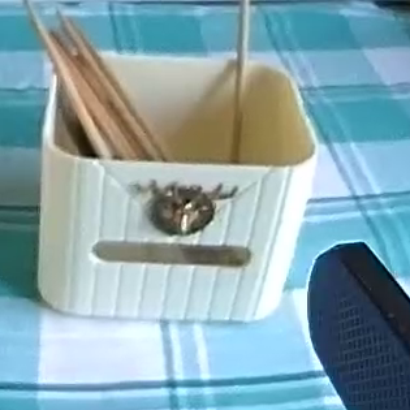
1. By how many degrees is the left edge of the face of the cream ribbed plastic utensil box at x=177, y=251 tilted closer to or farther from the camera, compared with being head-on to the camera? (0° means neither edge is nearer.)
closer to the camera by 4 deg
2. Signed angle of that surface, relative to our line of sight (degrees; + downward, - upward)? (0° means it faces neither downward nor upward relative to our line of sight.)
42
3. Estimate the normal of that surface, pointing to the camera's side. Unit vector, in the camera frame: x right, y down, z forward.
[0.08, 0.62, -0.78]
